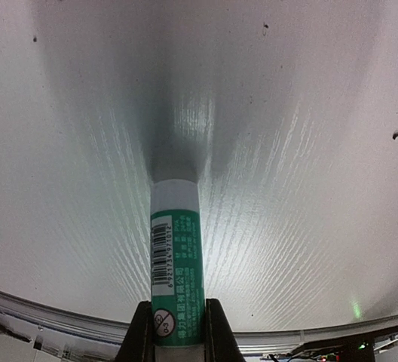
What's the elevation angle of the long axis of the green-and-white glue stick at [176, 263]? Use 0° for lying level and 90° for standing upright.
67°

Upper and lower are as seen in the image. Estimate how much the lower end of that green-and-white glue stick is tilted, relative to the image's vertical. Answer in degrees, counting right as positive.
2

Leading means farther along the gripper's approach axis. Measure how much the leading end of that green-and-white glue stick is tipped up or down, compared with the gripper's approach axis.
Up by 39°

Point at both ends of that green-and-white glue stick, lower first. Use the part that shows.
[179, 346] and [174, 179]

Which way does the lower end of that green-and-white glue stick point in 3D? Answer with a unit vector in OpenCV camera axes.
x=0.06, y=0.91, z=-0.41

